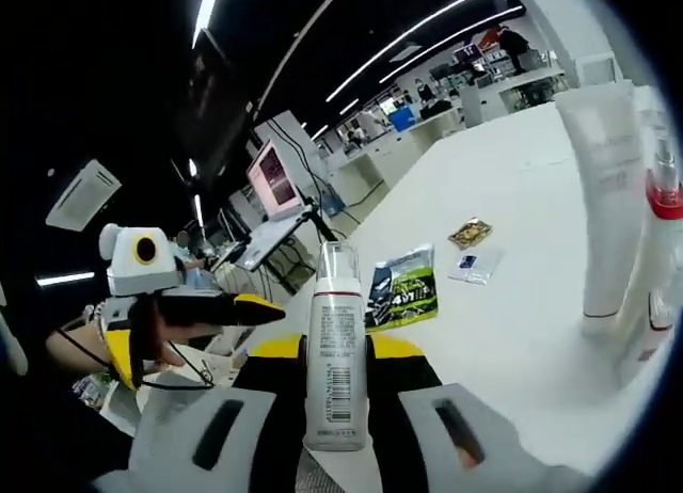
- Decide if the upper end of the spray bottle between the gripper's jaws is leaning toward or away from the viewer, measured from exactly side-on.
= away from the viewer
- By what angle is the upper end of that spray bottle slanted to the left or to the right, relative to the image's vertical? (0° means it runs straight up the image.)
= 0 degrees
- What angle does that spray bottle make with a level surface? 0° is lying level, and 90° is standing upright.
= 21 degrees
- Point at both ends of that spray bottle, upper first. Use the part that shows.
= 337,242 and 335,450
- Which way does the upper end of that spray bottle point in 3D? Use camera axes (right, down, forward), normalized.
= [-0.01, -0.76, 0.65]
